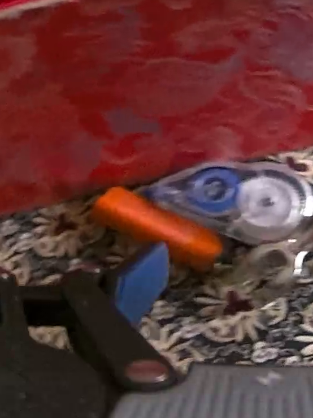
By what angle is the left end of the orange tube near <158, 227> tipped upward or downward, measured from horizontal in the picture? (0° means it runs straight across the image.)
upward by 27 deg

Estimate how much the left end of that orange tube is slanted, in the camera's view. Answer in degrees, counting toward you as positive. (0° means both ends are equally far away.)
-17

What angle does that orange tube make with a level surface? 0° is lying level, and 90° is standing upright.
3 deg

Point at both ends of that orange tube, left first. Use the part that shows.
<97, 195> and <220, 257>

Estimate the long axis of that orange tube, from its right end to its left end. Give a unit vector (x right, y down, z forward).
[-0.86, -0.41, 0.31]

